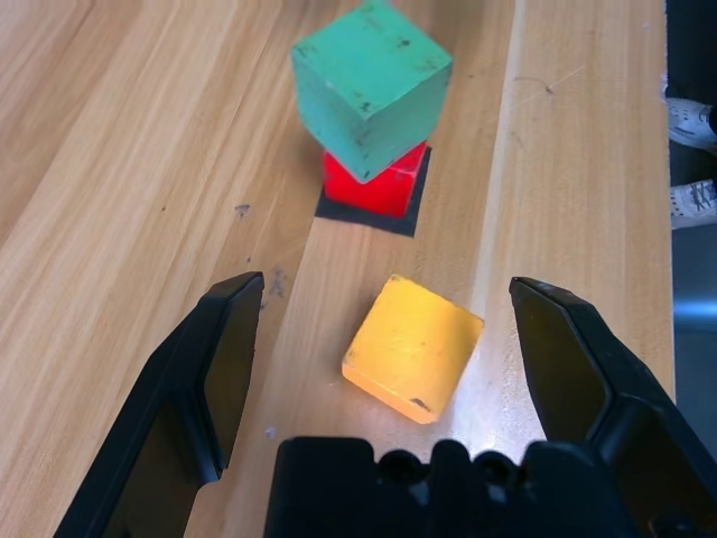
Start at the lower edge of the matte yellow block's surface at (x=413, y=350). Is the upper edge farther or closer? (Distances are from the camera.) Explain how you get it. Normal (right, down, forward): [-0.02, -0.38, -0.92]
Result: Farther
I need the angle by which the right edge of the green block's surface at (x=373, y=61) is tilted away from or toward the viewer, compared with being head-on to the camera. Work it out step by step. Normal (right, down, forward): [0.01, -0.38, -0.92]
Result: Away by 3°
